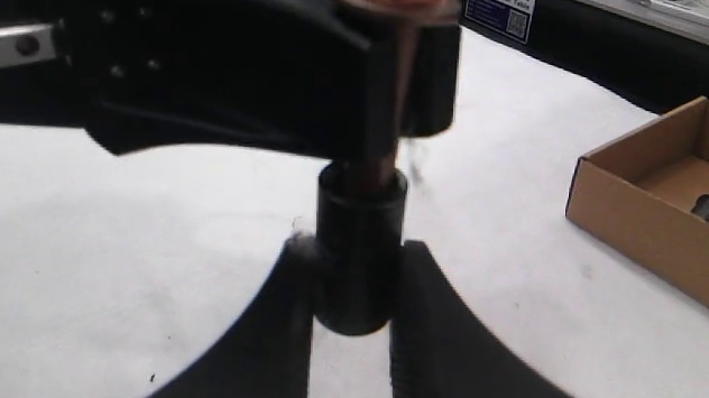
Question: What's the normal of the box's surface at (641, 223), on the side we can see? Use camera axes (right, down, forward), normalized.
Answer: (-0.82, 0.33, -0.47)

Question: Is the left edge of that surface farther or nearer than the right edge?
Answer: farther

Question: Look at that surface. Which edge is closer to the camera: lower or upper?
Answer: upper

